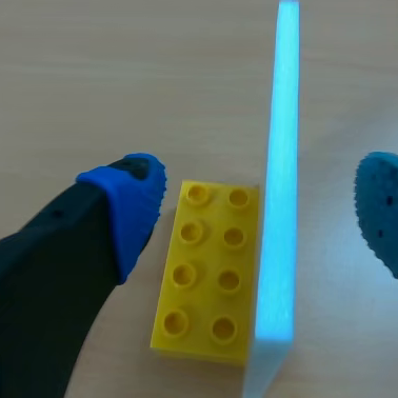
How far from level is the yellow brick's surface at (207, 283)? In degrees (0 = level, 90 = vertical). 4 degrees
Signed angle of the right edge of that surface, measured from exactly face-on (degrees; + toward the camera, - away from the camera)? 6
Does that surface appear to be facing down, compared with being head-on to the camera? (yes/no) no
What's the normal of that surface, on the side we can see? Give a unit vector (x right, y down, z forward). (-0.12, -0.46, -0.88)
